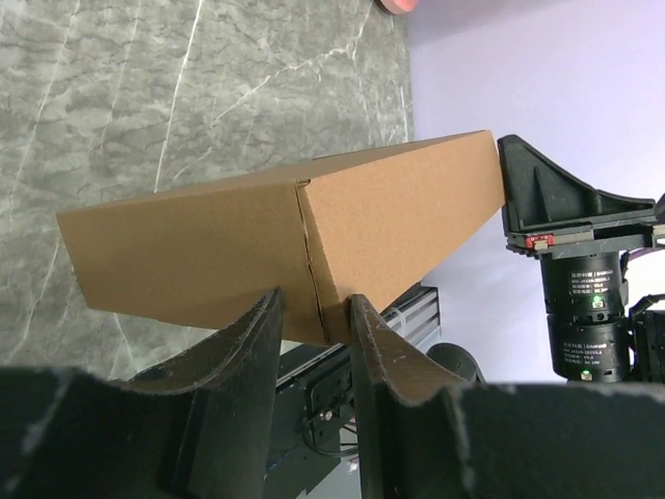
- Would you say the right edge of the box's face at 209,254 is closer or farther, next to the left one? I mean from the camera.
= closer
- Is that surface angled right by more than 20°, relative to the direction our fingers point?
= no
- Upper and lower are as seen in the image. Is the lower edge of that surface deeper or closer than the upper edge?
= deeper
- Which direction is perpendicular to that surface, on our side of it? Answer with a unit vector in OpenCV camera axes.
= x=-0.53, y=0.30, z=-0.79
